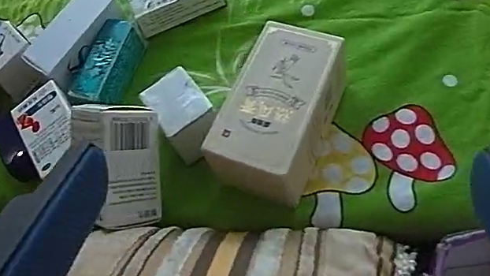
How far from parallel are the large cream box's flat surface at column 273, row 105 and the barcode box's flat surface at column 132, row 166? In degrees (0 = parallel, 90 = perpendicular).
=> 67°.
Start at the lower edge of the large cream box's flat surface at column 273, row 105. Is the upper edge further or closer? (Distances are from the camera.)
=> Further.
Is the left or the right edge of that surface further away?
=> The left edge.
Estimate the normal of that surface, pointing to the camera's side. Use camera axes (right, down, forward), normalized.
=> (-0.21, -0.44, -0.87)
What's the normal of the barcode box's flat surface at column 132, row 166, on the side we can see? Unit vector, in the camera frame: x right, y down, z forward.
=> (0.73, 0.09, -0.68)
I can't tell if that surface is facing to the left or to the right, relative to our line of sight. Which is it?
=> To the right.
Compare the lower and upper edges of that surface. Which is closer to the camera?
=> The upper edge.
